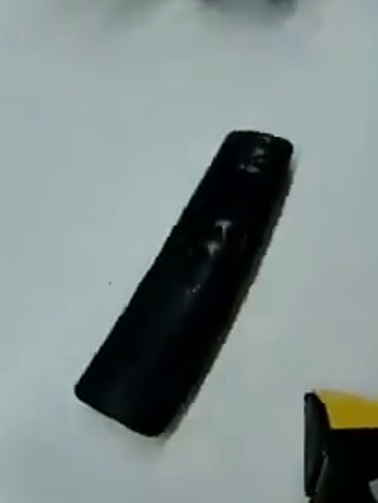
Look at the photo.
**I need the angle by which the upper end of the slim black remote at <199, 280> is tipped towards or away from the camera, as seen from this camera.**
away from the camera by 23 degrees

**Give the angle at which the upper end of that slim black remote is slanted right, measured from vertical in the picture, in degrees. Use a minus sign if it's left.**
27

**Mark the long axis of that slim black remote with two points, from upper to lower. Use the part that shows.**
<267, 131> and <118, 422>

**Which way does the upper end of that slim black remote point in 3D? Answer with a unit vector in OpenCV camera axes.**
(0.43, -0.82, 0.38)

